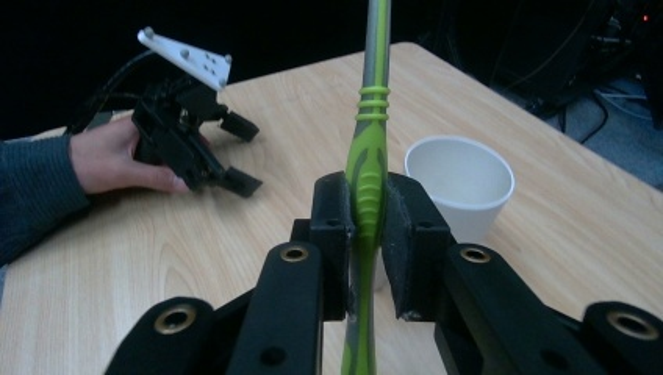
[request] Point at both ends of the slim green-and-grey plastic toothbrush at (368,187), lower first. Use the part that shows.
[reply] (357,374) and (379,0)
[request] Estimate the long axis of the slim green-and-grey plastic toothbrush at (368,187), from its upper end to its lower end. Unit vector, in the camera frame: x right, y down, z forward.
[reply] x=-0.06, y=1.00, z=0.05
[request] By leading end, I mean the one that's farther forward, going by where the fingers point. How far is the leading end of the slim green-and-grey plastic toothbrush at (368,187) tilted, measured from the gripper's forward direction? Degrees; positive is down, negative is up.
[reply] -75
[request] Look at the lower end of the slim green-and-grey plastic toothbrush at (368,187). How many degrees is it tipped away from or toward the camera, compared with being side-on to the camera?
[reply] 3 deg away from the camera
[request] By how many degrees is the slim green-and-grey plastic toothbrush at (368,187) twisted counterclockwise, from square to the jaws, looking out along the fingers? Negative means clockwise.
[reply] -3
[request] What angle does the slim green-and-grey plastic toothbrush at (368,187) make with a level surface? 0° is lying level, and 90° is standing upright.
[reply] 46 deg
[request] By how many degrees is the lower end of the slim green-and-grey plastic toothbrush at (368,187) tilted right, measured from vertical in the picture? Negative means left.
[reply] -3
